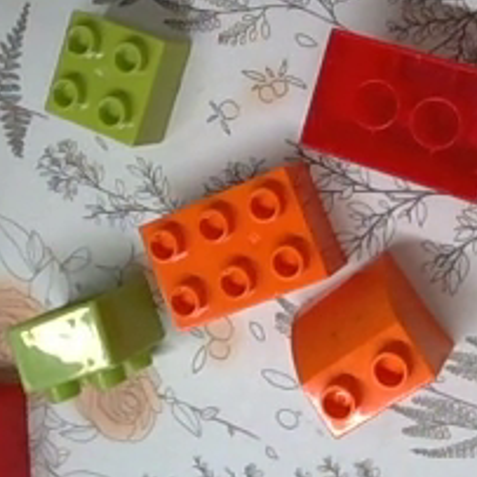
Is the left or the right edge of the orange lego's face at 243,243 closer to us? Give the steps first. Normal (right, down, forward): (-0.35, 0.15, -0.92)
Result: right
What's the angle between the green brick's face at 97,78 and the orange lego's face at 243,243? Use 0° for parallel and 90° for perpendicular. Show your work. Normal (right, down, forward): (-0.35, 0.14, -0.92)
Other normal: (-0.35, 0.15, -0.92)
Result: 1 deg
